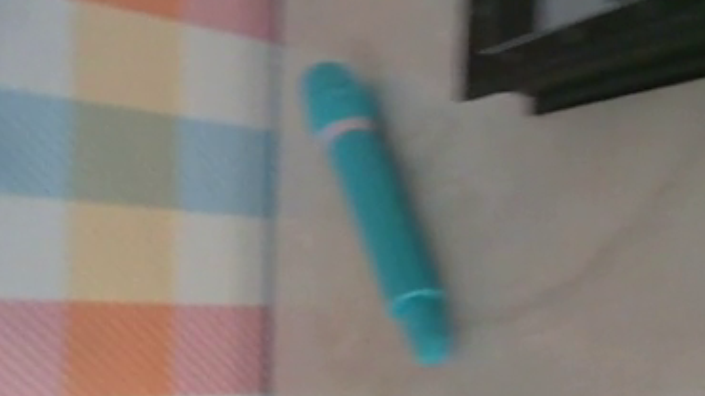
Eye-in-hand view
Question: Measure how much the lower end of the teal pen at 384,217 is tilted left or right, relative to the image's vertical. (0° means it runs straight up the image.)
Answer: 22° right

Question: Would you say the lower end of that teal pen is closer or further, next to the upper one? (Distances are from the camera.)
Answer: closer

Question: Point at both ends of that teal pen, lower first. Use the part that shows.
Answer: 443,361 and 322,63

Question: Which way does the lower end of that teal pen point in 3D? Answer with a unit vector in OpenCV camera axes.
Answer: x=0.27, y=0.73, z=-0.63

